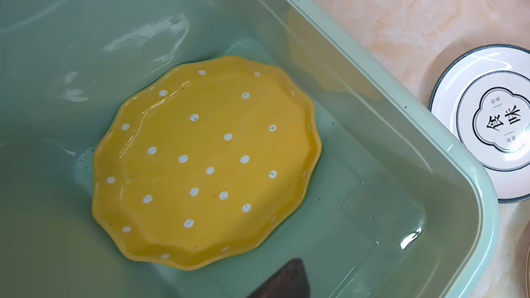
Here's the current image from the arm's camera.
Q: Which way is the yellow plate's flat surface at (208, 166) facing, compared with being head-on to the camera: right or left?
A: Left
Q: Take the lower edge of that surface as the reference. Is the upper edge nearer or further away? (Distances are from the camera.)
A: Further away
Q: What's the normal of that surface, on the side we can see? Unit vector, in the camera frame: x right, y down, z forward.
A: [-0.31, -0.20, -0.93]
